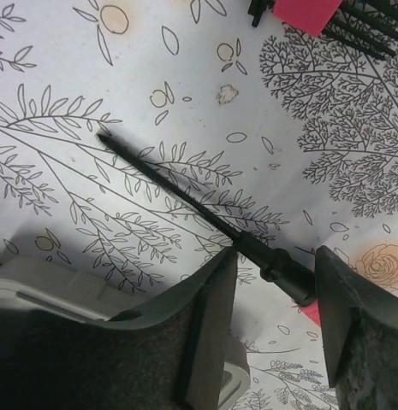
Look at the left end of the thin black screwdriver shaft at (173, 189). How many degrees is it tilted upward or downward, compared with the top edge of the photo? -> Upward by 36 degrees.
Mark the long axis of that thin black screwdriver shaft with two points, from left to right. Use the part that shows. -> (98, 134) and (239, 238)
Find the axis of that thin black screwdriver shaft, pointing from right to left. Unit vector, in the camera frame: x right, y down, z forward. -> (-0.78, -0.59, -0.19)
